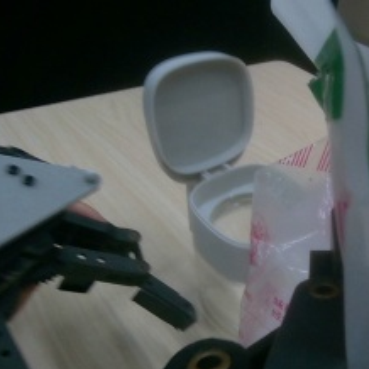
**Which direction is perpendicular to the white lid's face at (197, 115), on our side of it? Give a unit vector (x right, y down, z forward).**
(0.56, 0.47, -0.69)

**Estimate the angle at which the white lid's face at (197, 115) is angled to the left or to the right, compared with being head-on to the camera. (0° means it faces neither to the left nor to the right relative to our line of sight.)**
Right by 37 degrees

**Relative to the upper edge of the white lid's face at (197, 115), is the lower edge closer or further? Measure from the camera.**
Further

